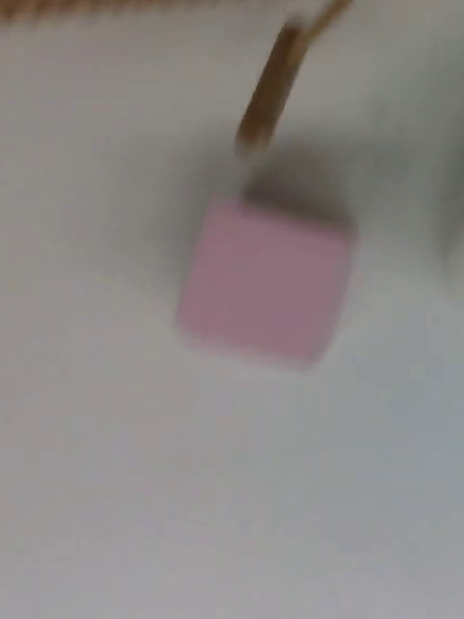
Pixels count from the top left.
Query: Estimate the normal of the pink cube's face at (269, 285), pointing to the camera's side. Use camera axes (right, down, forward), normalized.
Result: [-0.22, 0.09, -0.97]
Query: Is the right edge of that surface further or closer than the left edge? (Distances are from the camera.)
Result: closer
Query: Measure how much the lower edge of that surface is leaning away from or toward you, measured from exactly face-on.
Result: 4 degrees away from me
